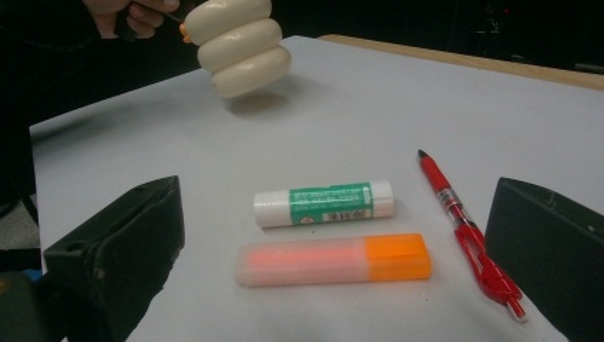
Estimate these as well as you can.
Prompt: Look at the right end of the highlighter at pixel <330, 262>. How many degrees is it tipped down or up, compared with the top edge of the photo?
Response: 3 degrees up.

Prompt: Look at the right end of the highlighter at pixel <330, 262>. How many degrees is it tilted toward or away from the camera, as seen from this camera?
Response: 3 degrees toward.

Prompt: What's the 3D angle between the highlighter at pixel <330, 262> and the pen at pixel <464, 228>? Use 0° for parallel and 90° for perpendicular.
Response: 88 degrees.

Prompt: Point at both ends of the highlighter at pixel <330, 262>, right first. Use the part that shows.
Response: <429, 256> and <235, 267>

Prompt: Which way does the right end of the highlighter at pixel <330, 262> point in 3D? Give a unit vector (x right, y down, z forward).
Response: (0.99, -0.09, -0.11)

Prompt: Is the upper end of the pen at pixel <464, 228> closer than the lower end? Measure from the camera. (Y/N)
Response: N

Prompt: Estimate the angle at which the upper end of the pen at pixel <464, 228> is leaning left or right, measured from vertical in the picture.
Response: 29 degrees left.

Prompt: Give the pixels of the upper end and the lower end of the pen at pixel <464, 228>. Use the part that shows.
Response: <420, 149> and <516, 323>

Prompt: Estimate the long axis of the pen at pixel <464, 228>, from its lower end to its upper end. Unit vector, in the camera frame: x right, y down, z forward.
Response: (0.00, -0.61, 0.80)

